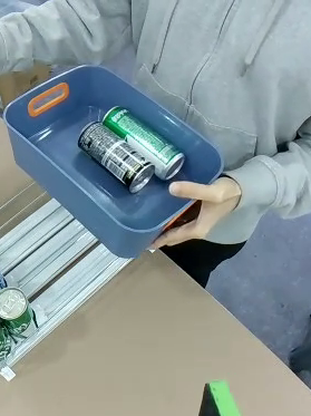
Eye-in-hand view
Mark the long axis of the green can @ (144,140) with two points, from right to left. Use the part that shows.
(179,170) and (108,110)
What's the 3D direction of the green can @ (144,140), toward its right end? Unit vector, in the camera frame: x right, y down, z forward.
[0.71, 0.67, -0.22]
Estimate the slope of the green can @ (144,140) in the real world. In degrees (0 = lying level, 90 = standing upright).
6 deg
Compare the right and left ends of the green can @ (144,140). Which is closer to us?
right
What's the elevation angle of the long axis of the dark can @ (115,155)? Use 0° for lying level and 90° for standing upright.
3 deg
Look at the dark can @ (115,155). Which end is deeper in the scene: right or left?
left
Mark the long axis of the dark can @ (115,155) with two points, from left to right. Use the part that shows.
(84,129) and (146,182)
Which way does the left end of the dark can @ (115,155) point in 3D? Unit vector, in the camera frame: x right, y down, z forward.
[-0.71, -0.65, 0.28]
